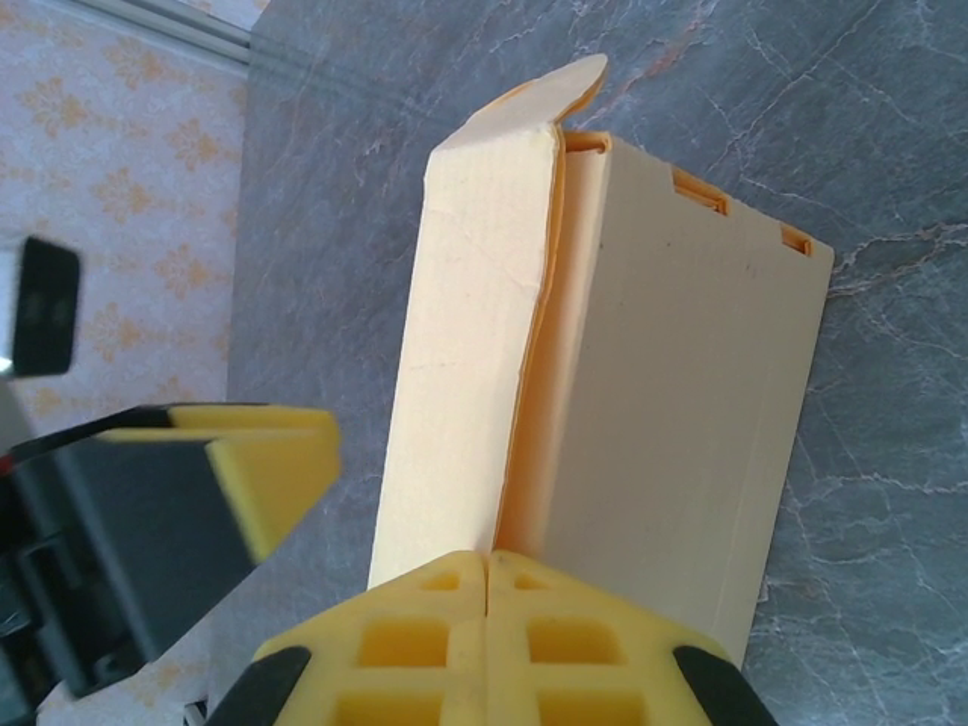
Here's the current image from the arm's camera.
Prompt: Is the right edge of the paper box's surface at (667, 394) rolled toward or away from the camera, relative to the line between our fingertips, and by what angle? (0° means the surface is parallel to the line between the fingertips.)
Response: Away by 39 degrees

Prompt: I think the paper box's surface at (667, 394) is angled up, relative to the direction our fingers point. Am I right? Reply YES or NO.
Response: YES

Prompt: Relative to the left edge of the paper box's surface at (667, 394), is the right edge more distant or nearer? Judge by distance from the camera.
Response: More distant

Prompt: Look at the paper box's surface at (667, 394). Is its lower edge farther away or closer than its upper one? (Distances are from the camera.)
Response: Farther away

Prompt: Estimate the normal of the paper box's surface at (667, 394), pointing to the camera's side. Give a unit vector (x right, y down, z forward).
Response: (0.62, 0.19, -0.76)

